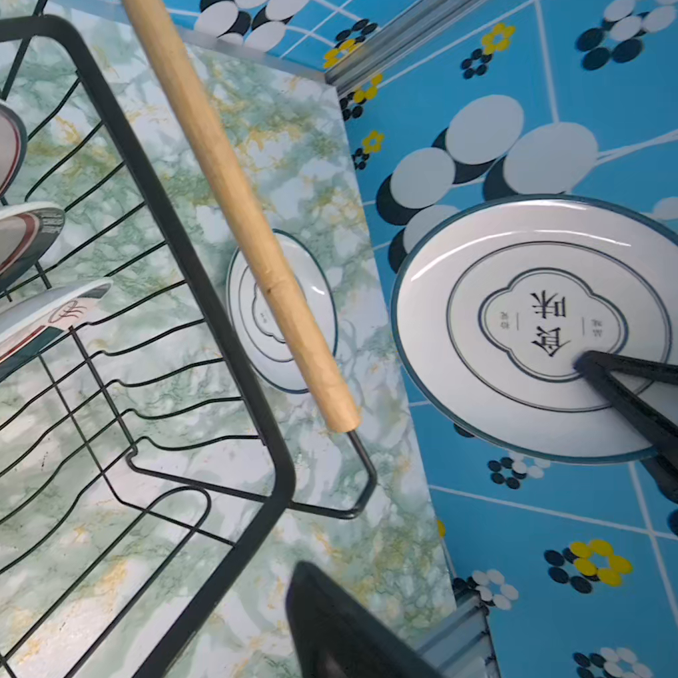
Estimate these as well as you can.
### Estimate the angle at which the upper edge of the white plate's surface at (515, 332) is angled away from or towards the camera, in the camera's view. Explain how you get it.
Normal (right, down, forward): x=0.19, y=-0.11, z=-0.98
Result: away from the camera by 8 degrees

